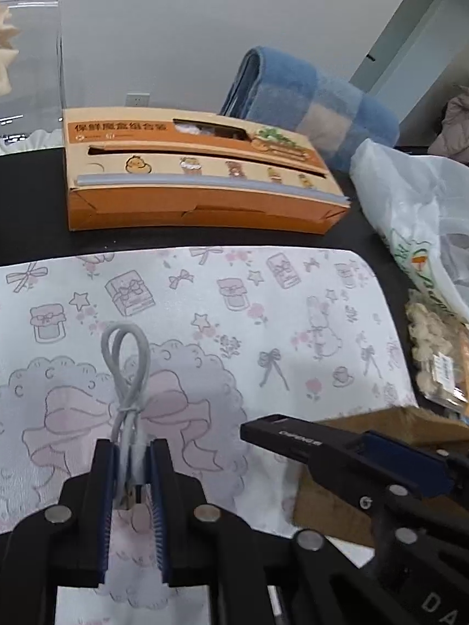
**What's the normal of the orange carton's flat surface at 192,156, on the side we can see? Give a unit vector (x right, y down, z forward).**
(0.43, -0.37, -0.83)

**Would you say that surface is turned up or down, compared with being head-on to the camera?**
up

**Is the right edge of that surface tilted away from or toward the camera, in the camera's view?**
away

